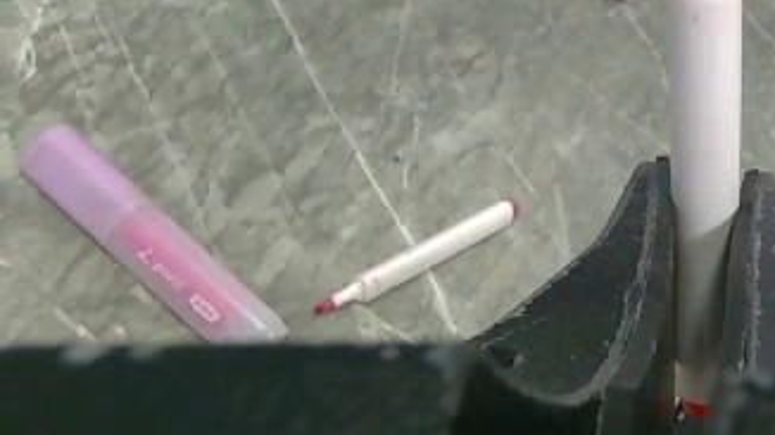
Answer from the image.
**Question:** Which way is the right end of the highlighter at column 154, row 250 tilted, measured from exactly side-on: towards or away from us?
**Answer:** Towards us

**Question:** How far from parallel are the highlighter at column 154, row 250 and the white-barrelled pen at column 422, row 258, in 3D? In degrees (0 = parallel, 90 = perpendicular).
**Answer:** 79 degrees

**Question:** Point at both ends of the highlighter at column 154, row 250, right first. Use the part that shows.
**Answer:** column 265, row 354 and column 34, row 138

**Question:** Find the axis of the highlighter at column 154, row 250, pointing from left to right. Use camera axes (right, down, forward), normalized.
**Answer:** (0.70, 0.69, -0.17)

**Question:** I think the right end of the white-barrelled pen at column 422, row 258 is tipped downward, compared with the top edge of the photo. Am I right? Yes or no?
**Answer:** No

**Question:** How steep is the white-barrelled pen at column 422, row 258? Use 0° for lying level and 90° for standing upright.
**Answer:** 1 degree

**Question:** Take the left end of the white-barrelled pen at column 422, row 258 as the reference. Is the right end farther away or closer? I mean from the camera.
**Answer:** Farther away

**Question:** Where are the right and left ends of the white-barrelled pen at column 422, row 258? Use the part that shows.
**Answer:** column 519, row 207 and column 317, row 312

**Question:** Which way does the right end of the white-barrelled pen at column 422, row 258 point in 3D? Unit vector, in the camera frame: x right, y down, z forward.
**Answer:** (0.76, -0.35, 0.55)

